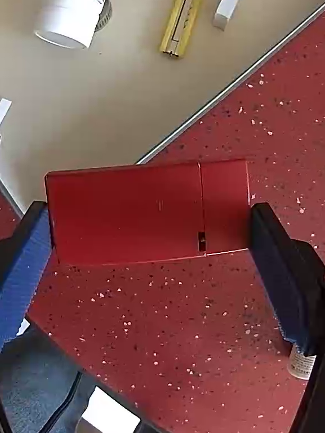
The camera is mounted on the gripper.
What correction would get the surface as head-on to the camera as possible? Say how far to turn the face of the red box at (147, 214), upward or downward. turn it up by 13 degrees
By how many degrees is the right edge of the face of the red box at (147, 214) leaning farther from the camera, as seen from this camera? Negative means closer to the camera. 1
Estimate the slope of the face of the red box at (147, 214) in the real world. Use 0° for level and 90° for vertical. 9 degrees
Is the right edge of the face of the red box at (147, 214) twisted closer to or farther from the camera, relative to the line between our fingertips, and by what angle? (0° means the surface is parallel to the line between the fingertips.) farther by 2 degrees
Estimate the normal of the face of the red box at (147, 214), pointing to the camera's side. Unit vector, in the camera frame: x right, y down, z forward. x=0.06, y=0.22, z=-0.97
